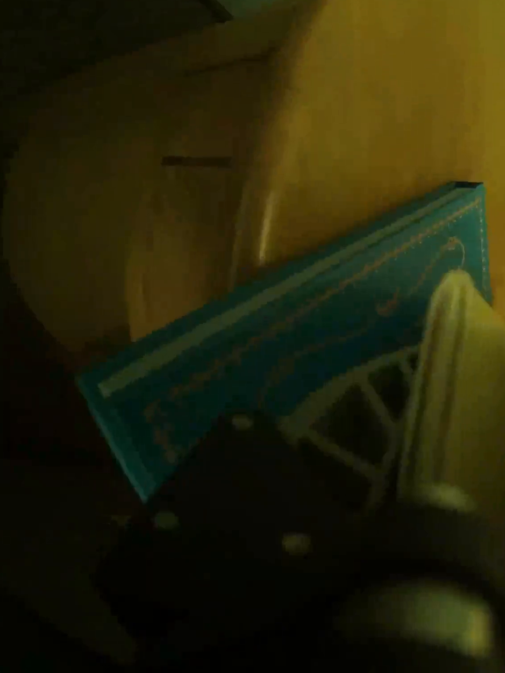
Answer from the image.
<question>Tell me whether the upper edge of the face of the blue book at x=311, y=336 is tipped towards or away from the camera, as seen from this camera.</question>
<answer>towards the camera</answer>
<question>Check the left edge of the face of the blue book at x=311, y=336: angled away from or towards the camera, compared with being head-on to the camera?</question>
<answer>towards the camera</answer>
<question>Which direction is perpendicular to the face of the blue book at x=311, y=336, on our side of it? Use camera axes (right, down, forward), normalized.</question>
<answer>x=0.59, y=0.21, z=-0.78</answer>
